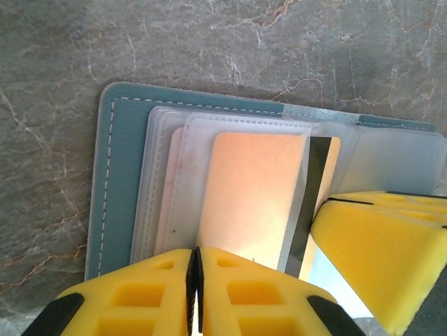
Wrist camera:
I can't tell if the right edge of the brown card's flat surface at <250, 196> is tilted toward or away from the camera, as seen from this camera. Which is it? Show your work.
Normal (right, down, forward): (0.53, 0.30, -0.79)
Result: Away.
